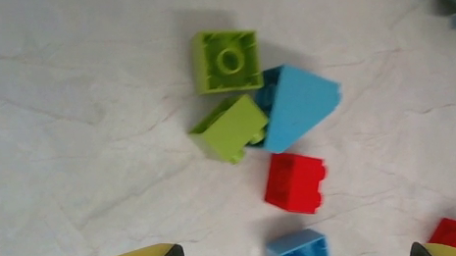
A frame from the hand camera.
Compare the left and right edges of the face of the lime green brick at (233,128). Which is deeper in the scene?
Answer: right
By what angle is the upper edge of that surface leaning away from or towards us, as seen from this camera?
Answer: 0°
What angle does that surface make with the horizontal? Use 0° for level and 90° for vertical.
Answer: 3°
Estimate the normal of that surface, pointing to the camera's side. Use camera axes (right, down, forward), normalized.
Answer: [0.27, 0.00, -0.96]
